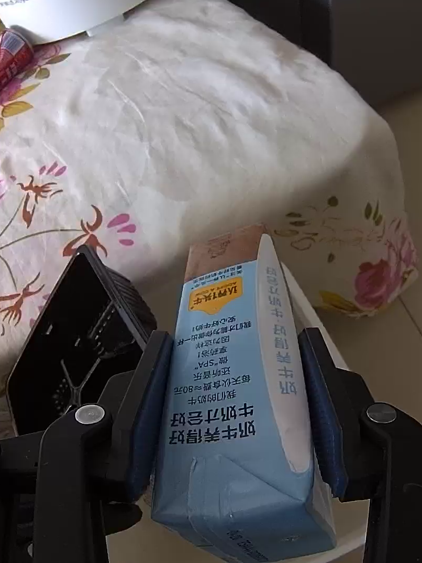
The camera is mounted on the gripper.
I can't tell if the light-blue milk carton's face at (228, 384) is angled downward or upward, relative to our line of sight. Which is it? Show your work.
Normal (right, down, forward): x=-0.33, y=-0.74, z=-0.59
Result: upward
